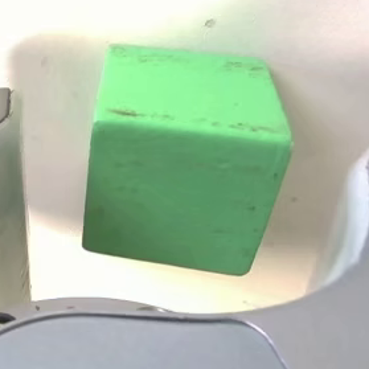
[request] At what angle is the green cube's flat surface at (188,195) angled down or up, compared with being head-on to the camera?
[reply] 34° down
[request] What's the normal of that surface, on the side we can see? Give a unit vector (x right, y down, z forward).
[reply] (0.05, 0.55, -0.84)
